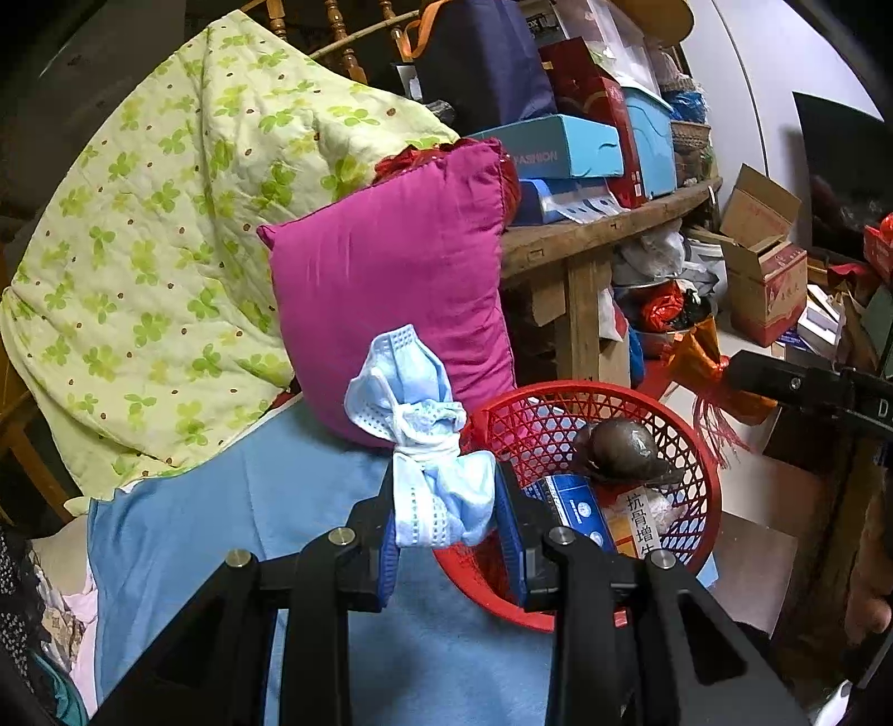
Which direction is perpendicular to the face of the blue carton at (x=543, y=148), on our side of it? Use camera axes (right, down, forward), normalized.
[-0.76, 0.42, -0.50]
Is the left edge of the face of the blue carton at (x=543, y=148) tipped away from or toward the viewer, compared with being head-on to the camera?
away
